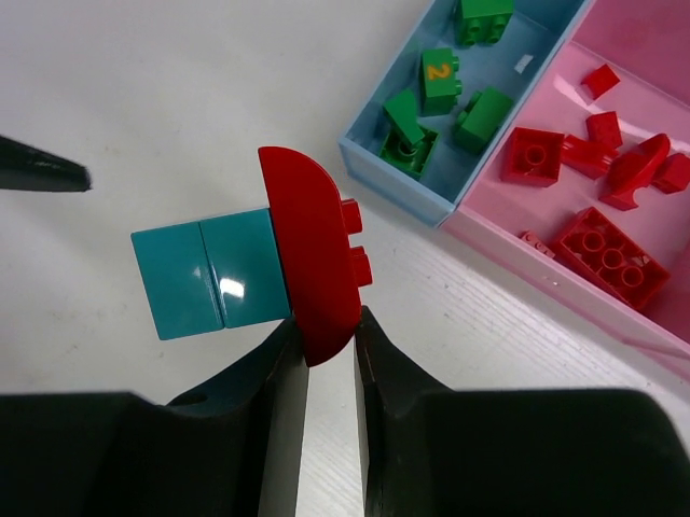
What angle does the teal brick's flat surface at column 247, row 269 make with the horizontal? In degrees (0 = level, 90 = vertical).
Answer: 14°
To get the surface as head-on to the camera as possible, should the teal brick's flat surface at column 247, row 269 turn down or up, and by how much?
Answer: turn it 9° up
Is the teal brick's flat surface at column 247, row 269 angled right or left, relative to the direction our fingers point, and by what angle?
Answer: 6° right
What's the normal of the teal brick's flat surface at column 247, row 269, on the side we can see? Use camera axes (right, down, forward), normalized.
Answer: (0.06, 0.12, -0.99)
